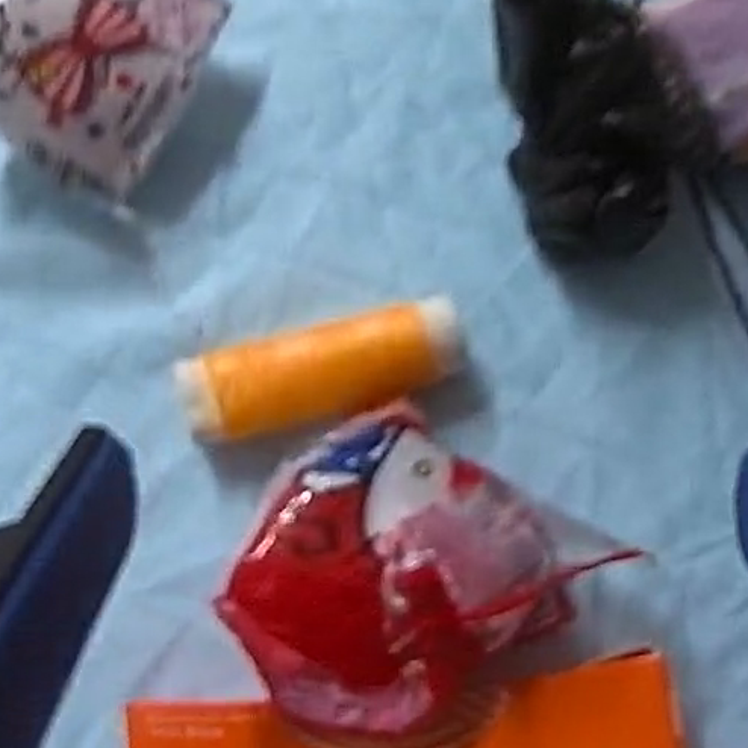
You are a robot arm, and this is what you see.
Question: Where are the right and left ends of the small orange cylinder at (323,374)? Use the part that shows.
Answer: (462,335) and (183,411)

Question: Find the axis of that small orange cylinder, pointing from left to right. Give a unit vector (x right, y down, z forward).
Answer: [0.95, -0.27, 0.15]

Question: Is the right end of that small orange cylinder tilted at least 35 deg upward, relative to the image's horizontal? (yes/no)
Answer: No

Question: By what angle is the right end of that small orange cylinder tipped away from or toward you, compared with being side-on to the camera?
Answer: Away from me by 6 deg

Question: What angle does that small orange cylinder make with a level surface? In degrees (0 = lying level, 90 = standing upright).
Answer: 1 deg

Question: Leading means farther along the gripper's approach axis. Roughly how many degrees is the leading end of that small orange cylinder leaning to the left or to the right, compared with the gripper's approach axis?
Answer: To the right by 73 deg

